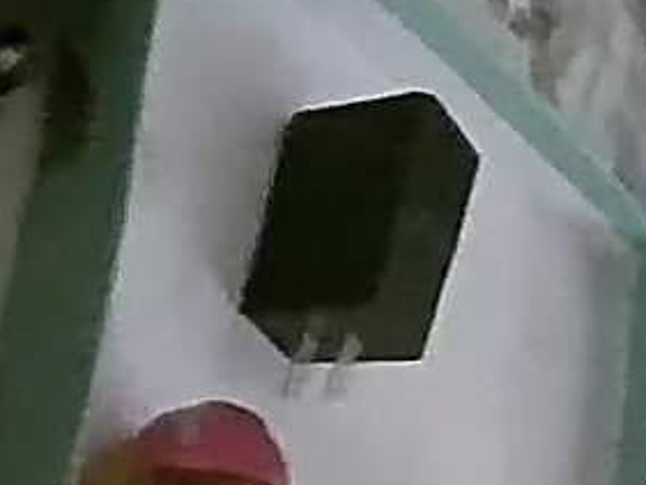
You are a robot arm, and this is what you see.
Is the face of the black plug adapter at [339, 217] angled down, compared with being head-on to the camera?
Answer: No
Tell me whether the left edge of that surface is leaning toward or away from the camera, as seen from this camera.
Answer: Away from the camera
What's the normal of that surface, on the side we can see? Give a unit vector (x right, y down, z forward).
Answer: [-0.49, -0.46, -0.74]
